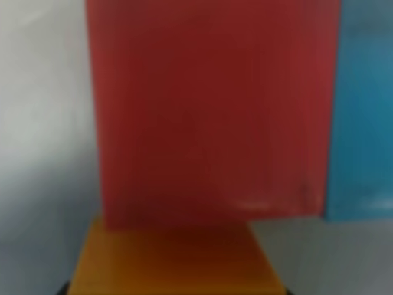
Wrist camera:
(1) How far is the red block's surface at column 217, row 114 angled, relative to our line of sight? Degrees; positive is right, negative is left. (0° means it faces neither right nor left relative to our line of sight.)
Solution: 9
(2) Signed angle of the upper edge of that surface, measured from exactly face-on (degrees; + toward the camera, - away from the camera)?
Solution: 5
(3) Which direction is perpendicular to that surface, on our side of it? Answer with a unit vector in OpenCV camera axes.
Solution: [0.12, 0.16, -0.98]
